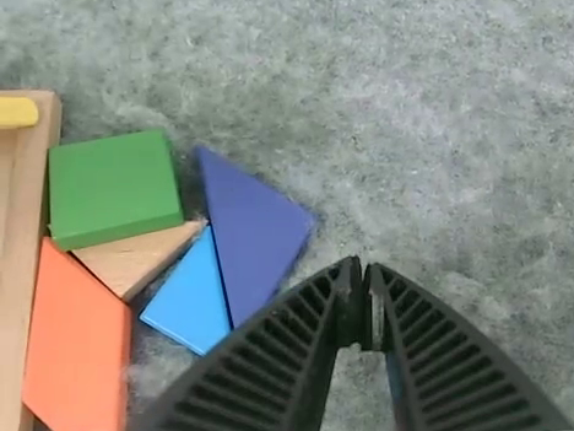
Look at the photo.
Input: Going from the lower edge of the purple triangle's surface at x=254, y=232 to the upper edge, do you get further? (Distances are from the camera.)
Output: Yes.
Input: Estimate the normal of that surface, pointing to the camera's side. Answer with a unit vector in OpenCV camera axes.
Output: (0.03, -0.30, -0.96)
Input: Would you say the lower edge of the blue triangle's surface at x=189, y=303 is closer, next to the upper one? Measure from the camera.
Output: Yes.
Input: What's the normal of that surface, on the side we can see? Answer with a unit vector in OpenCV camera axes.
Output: (0.04, -0.28, -0.96)
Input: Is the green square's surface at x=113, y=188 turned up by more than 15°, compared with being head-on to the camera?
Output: Yes.
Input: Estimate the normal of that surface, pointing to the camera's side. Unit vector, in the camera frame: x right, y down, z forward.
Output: (0.03, -0.41, -0.91)
